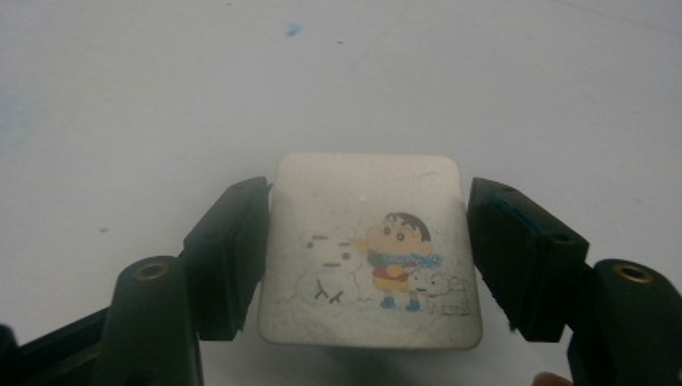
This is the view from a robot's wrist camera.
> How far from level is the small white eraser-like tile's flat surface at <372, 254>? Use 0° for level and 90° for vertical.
5 deg
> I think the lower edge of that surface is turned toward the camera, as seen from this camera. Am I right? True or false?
true
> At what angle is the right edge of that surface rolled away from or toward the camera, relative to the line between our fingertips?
1 deg toward the camera
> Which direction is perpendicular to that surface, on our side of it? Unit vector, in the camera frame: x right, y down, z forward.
[-0.01, -0.46, -0.89]
